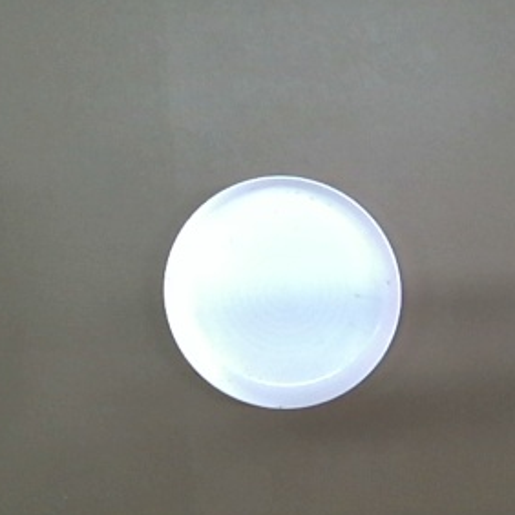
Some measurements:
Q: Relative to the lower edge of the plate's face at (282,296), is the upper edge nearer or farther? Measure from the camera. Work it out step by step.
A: Normal (right, down, forward): x=-0.13, y=0.12, z=-0.98
Result: nearer
